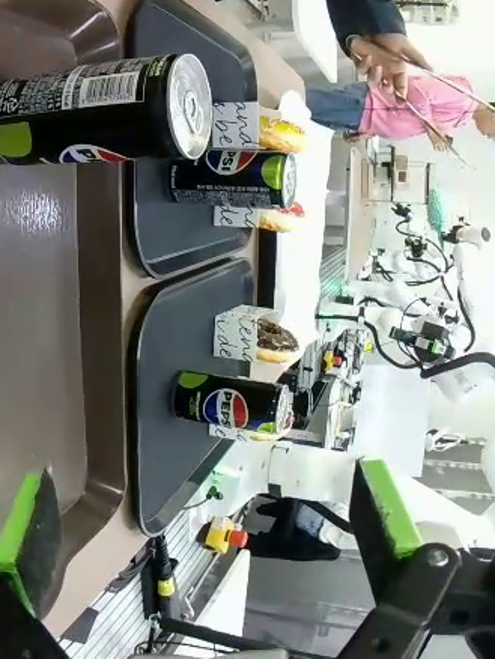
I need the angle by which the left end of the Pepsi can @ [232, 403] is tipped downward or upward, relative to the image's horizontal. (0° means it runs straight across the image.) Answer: 6° upward
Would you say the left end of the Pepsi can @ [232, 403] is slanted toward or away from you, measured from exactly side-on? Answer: away from me
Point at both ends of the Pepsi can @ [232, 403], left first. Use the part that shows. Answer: [171, 396] and [292, 409]
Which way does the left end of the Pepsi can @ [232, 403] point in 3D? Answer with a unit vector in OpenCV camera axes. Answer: [-0.95, -0.06, 0.30]
